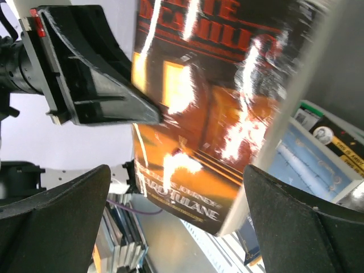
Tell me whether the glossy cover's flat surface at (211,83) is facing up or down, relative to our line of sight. Down.
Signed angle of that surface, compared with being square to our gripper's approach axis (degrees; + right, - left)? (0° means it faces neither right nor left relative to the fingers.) -31
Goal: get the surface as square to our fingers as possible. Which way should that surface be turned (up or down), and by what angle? Turn it 20 degrees down.
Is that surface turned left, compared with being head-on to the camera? Yes.
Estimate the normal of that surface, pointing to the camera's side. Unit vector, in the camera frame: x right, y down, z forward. (-0.48, 0.42, -0.77)
